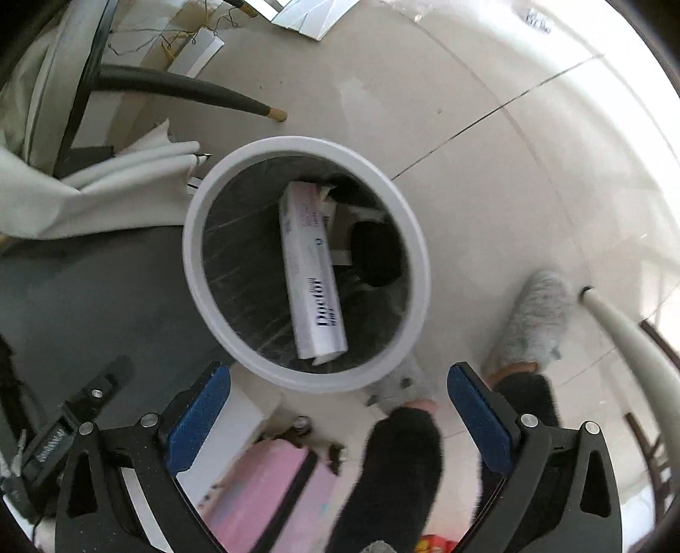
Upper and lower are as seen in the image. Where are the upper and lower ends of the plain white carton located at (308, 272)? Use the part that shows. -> (294, 181) and (324, 363)
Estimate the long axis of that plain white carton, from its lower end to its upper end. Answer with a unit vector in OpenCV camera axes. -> (-0.19, -0.93, 0.30)
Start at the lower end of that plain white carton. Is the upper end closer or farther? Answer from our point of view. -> Farther.
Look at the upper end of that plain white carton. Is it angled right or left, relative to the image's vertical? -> Left.
